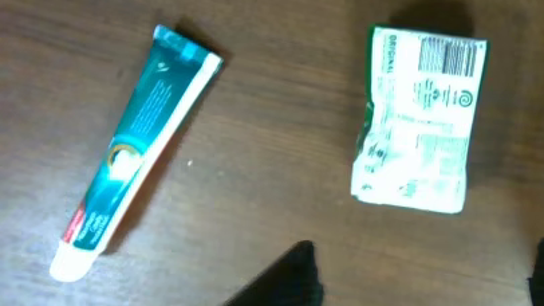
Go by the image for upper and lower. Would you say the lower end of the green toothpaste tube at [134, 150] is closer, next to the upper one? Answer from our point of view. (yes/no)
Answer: No
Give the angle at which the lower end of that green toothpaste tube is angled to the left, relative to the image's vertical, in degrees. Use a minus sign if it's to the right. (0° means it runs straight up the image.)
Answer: 29
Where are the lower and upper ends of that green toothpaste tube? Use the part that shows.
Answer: [60, 281] and [194, 41]
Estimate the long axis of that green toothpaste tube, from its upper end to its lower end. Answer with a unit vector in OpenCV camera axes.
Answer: (-0.45, 0.84, 0.30)
